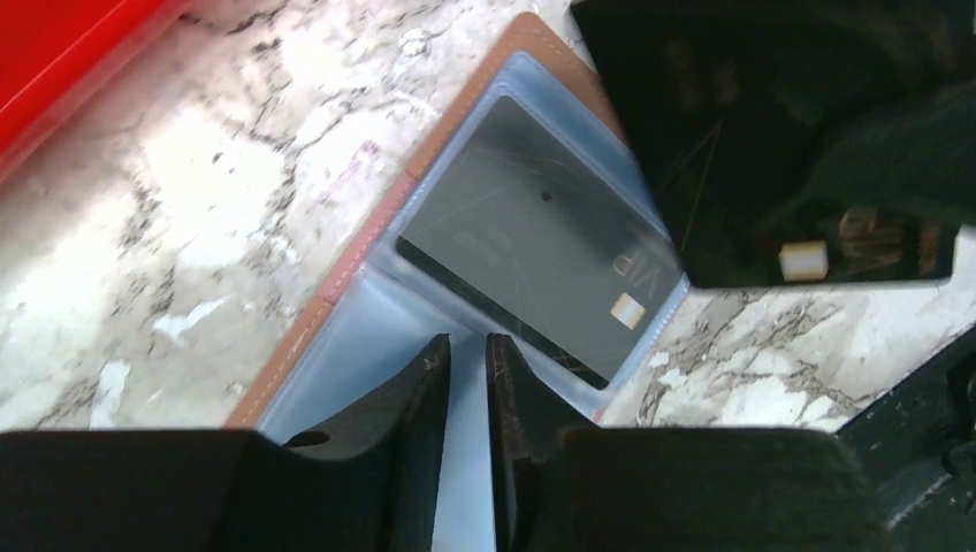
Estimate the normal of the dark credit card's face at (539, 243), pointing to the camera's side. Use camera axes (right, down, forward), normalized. x=0.27, y=0.15, z=-0.95
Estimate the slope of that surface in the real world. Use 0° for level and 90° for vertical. 2°.
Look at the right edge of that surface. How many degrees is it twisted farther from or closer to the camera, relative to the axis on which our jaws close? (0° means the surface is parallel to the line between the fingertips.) Farther by 16°.
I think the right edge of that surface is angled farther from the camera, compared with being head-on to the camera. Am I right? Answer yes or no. Yes.
